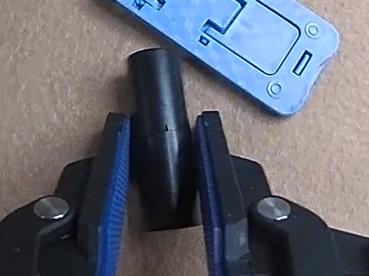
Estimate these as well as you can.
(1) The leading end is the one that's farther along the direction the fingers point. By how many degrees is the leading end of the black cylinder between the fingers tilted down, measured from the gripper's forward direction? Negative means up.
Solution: -50
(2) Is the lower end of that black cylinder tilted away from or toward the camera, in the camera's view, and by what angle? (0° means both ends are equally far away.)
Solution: 9° toward
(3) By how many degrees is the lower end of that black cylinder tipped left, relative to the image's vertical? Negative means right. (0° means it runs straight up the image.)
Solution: -4
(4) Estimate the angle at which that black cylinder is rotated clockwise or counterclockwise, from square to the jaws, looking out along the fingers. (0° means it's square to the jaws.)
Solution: 6° counterclockwise
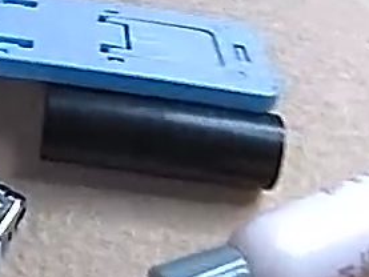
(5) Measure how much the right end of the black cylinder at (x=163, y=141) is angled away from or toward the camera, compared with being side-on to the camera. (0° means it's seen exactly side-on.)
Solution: 8° away
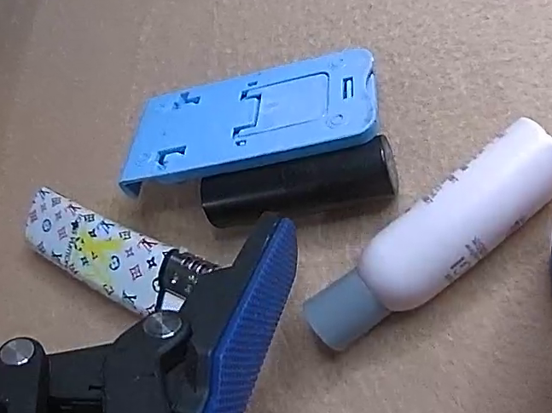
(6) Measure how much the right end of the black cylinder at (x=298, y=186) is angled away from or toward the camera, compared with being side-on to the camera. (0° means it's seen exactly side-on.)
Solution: 19° toward
